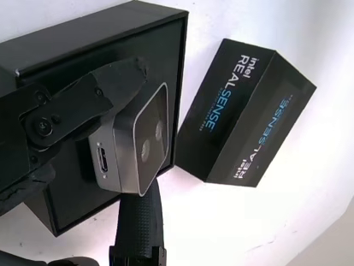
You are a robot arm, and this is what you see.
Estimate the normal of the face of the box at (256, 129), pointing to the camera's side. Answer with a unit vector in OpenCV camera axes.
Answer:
[0.71, 0.37, -0.60]
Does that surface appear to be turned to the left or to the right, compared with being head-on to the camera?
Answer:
right
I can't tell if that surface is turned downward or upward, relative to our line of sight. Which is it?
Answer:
down
